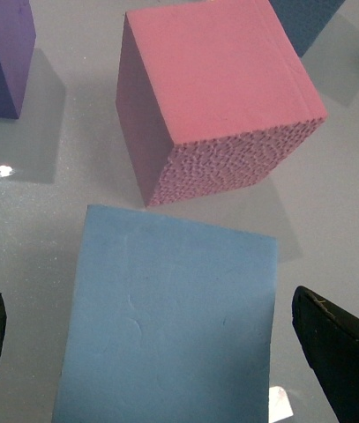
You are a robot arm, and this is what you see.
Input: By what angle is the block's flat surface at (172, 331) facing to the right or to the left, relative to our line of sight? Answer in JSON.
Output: {"direction": "right", "degrees": 12}
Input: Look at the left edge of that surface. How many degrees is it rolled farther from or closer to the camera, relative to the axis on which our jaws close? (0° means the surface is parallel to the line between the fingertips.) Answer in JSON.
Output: {"direction": "closer", "degrees": 1}
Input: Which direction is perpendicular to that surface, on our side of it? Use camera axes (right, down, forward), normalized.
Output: (0.23, -0.35, -0.91)
